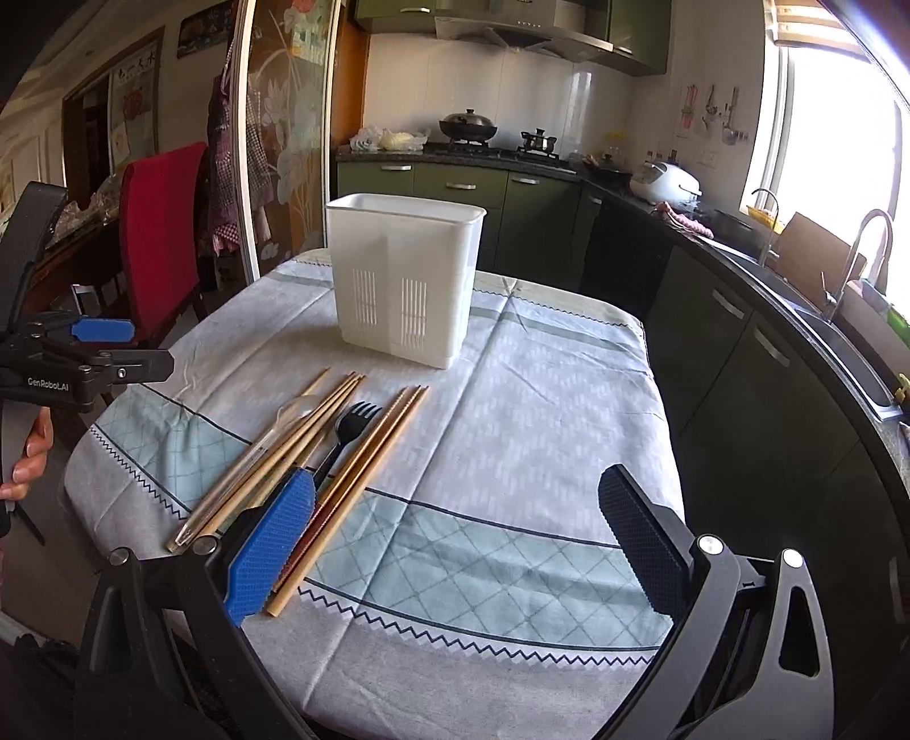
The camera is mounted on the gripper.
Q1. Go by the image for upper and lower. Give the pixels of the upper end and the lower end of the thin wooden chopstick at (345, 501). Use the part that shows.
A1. (425, 386) and (269, 613)

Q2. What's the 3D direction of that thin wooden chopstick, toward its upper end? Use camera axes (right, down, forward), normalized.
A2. x=0.36, y=-0.56, z=0.74

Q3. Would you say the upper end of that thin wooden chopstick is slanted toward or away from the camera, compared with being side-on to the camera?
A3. away from the camera

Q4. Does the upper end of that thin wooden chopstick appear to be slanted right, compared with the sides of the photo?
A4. yes

